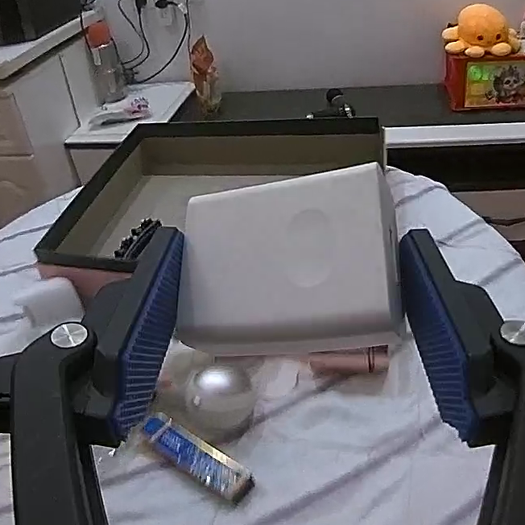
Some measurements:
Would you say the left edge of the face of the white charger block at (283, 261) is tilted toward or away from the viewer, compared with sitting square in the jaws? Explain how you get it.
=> Normal (right, down, forward): x=-0.27, y=-0.36, z=-0.89
Line between the fingertips: x=1.00, y=0.01, z=-0.05
Result: Away from the viewer
